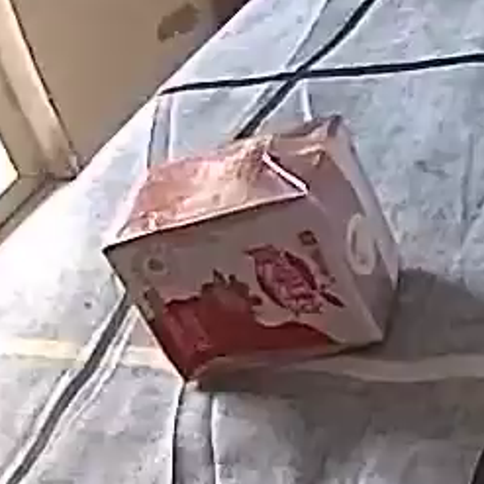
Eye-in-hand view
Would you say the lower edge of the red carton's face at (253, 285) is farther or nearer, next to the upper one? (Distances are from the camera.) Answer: farther
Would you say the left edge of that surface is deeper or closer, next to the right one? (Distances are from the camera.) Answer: deeper
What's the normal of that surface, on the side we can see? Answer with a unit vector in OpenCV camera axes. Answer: [-0.33, 0.61, -0.72]
